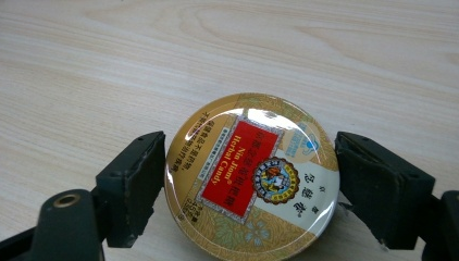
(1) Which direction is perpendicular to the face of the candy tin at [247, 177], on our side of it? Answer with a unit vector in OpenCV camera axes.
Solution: [-0.09, -0.41, -0.91]
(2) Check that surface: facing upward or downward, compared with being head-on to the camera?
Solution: up
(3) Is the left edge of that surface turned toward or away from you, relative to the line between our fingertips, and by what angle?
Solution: 6° away
